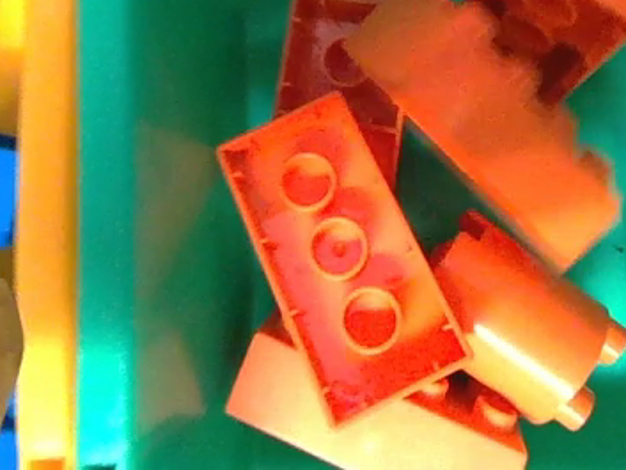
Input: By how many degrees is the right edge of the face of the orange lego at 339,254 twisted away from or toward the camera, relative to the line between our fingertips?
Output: 4° toward the camera
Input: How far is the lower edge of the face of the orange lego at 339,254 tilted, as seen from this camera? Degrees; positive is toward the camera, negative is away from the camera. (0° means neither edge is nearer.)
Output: 1
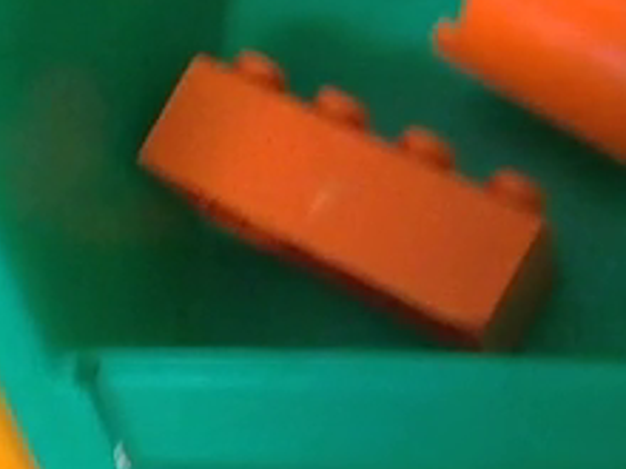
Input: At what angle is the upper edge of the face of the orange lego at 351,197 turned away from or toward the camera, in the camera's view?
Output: 19° away from the camera
